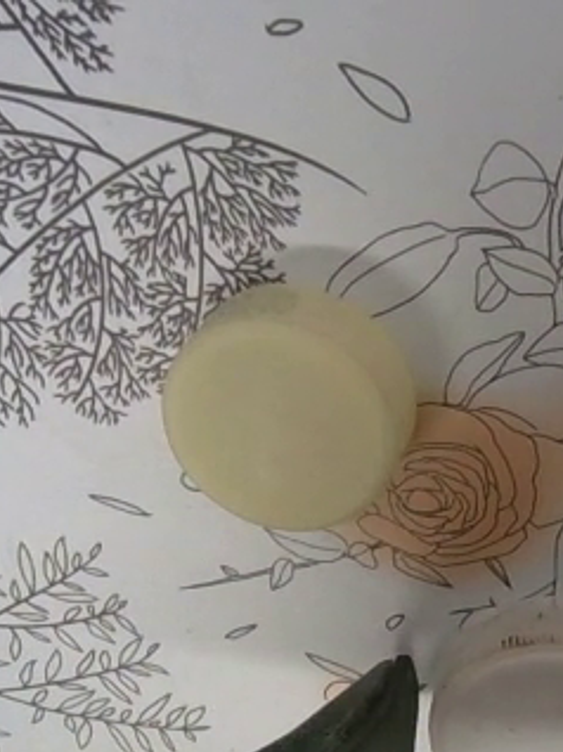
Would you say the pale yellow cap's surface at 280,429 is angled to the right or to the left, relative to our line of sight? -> to the left
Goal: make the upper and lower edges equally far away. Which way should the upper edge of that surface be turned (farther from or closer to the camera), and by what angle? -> turn it farther from the camera by 26°
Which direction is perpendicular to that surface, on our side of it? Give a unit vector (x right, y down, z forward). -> (-0.25, 0.37, -0.90)
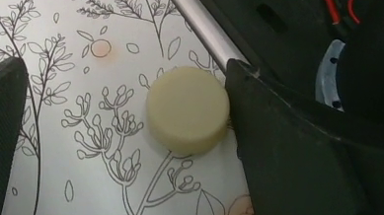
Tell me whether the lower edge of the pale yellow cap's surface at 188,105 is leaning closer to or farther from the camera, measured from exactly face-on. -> closer to the camera
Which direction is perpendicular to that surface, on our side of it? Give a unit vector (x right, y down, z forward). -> (0.02, -0.36, -0.93)
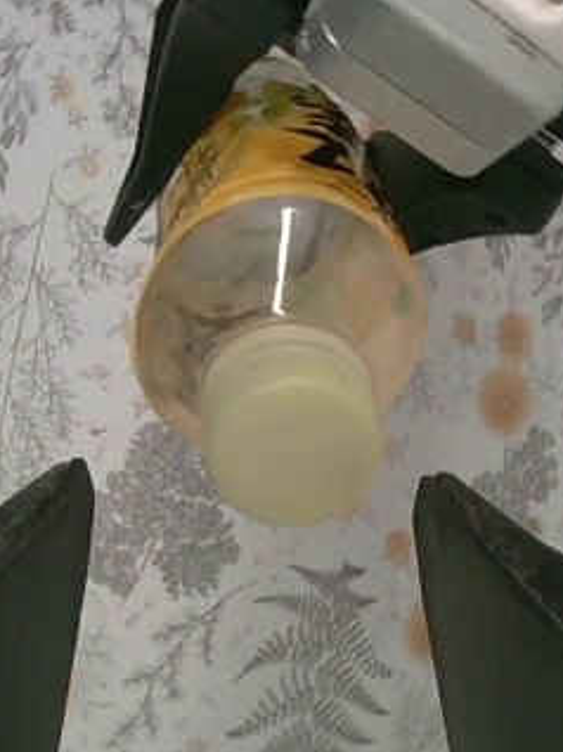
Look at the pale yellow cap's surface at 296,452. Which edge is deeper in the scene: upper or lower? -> the lower edge
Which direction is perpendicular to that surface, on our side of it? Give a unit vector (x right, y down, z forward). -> (0.13, 0.43, -0.89)
